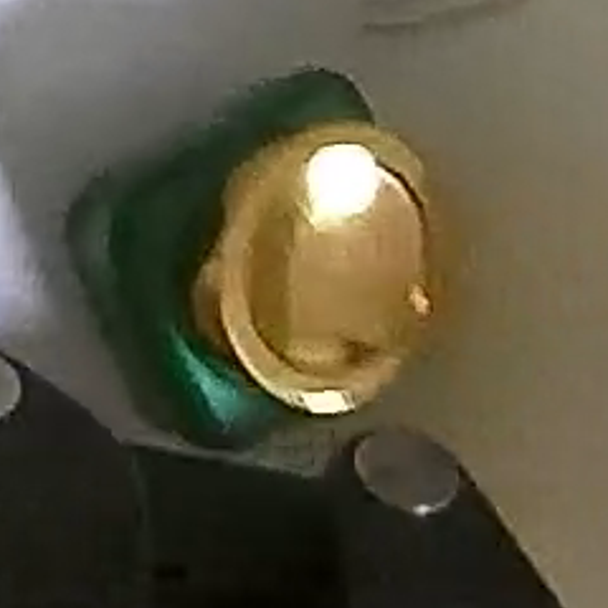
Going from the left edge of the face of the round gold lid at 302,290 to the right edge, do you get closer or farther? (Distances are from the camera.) Farther
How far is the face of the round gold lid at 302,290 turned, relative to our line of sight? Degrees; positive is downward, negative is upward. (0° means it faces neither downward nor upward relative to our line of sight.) 6
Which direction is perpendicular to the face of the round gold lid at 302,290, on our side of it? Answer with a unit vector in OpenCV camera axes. x=0.18, y=0.12, z=-0.98
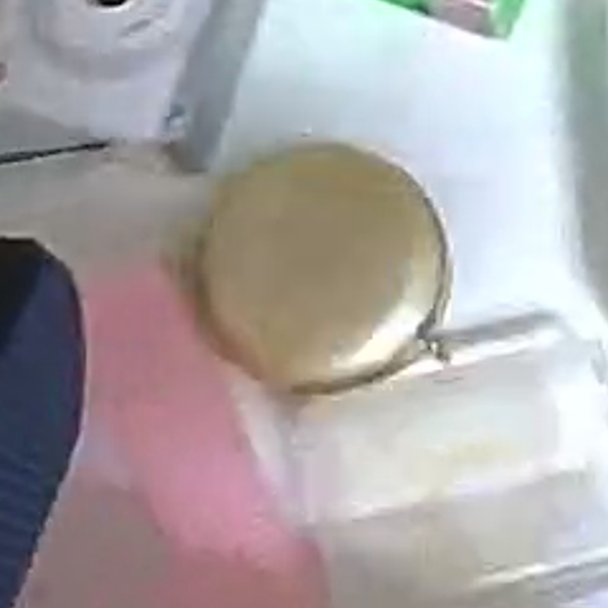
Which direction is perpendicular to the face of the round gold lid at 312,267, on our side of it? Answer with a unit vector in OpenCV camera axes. x=-0.22, y=-0.33, z=-0.92
